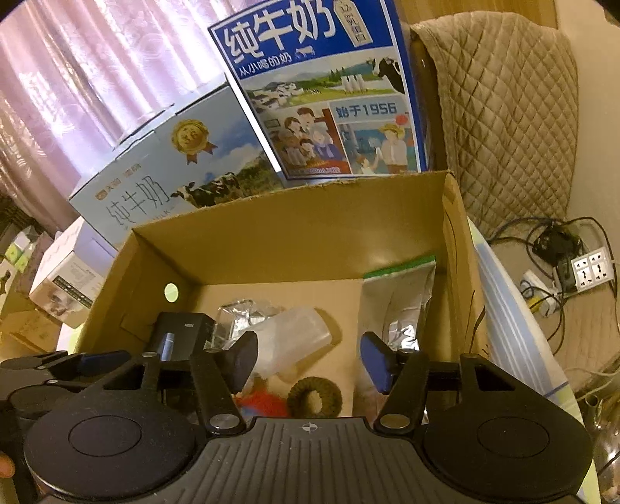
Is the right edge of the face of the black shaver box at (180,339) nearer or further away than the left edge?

nearer

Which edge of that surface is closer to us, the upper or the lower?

the lower edge

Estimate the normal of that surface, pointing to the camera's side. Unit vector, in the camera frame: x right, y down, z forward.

[-0.34, -0.61, -0.72]

